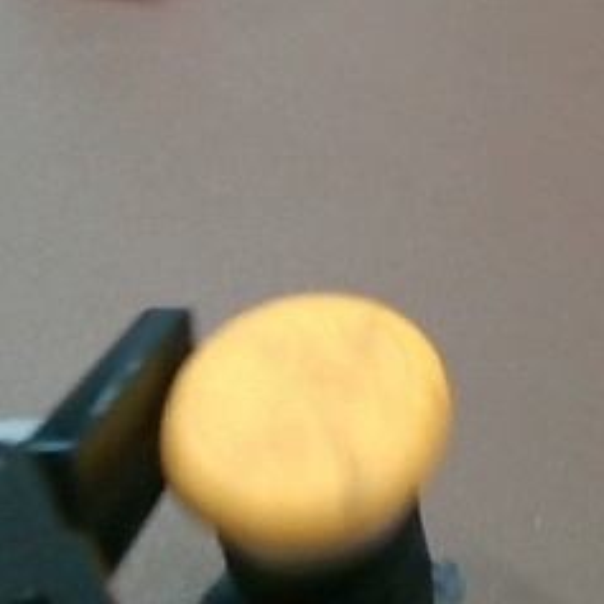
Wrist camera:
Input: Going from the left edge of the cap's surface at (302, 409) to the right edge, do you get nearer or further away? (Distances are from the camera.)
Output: Nearer.
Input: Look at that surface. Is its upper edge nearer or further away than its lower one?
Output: Further away.
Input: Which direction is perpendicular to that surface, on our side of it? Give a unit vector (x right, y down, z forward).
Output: [-0.12, -0.67, -0.74]
